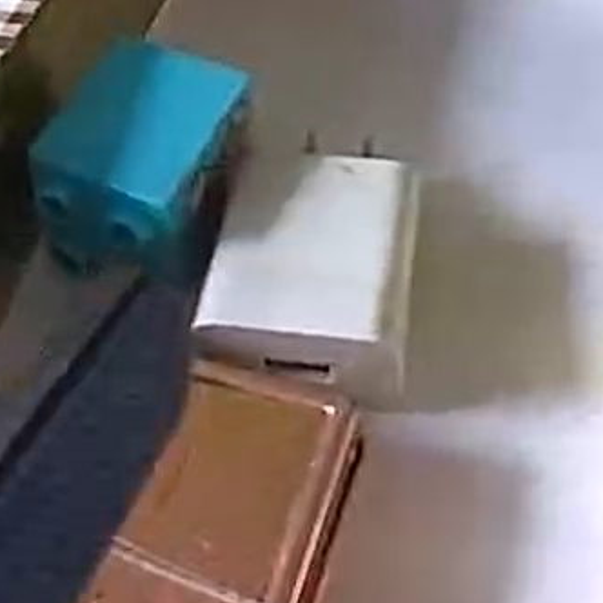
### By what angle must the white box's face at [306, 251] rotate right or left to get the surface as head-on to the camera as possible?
Turn it right by 6°.

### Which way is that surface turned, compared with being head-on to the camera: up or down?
Up.

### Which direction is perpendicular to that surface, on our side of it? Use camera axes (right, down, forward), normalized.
(-0.09, -0.65, -0.76)

